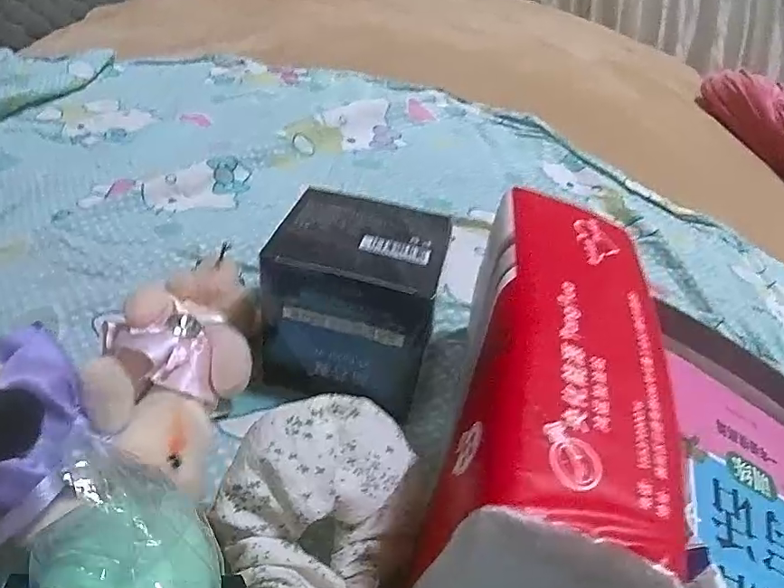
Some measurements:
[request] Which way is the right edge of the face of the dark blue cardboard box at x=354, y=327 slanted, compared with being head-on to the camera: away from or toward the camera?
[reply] Toward
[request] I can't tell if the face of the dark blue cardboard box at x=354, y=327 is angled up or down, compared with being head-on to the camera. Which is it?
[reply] Down
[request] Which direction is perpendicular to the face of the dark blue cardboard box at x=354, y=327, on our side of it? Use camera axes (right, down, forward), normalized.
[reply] (-0.18, 0.50, -0.85)
